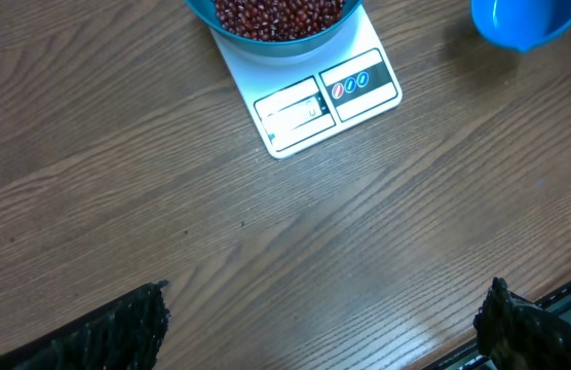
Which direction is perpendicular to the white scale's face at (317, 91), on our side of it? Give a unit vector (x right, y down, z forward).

(-0.03, 0.03, -1.00)

